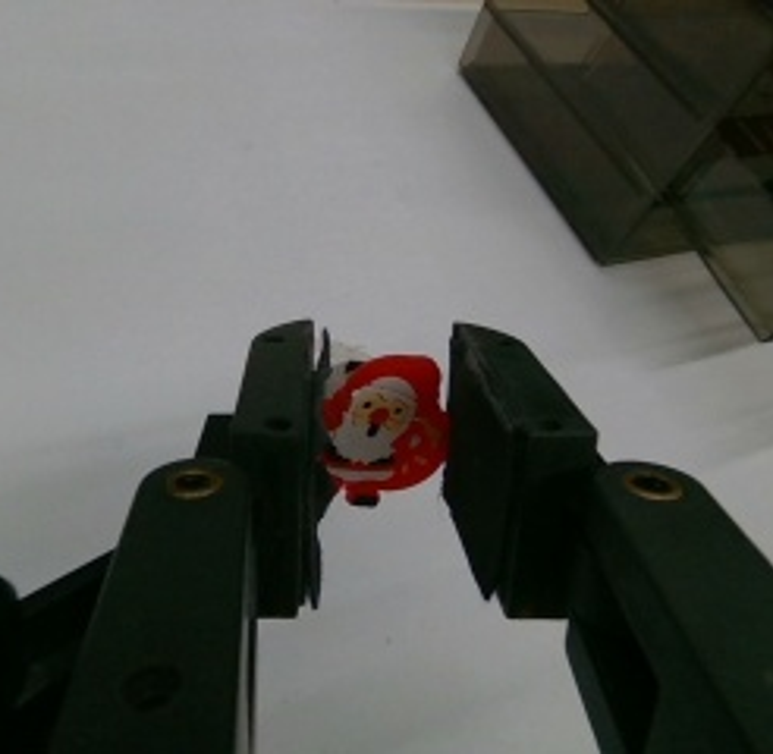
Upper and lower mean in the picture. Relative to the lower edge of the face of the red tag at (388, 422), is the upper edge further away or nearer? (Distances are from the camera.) Nearer.
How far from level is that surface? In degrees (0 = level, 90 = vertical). 43°.
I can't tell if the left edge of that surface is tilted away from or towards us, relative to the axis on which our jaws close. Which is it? Towards.
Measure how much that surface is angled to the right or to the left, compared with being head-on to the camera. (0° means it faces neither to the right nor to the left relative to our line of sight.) 13° right.
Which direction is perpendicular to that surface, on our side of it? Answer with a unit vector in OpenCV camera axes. [0.22, 0.17, -0.96]
